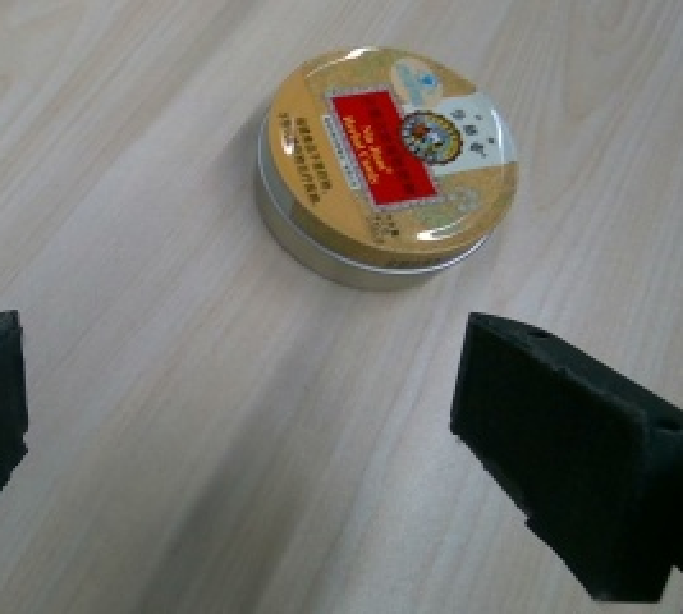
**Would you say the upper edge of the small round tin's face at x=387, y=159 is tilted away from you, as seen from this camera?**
yes

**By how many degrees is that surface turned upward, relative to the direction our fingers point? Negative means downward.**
40

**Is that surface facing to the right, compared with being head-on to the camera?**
yes

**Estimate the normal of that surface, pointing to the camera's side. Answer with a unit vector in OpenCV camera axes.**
[0.31, -0.38, -0.87]

